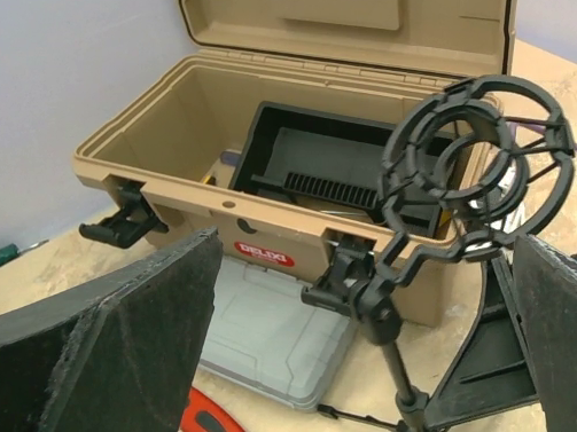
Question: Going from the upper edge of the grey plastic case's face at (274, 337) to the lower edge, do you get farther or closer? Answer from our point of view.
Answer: Closer

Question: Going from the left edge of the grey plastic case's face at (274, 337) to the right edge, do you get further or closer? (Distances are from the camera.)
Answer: Closer

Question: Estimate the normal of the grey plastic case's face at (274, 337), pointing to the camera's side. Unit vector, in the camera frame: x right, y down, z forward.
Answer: [-0.18, -0.66, -0.73]

